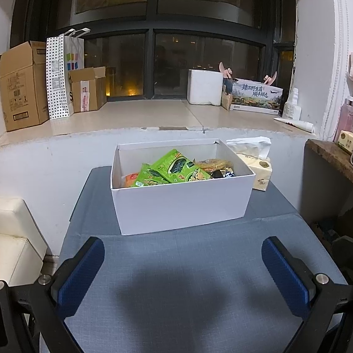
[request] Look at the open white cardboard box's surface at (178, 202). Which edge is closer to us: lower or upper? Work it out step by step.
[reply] Normal (right, down, forward): x=0.22, y=0.54, z=-0.81
Result: upper
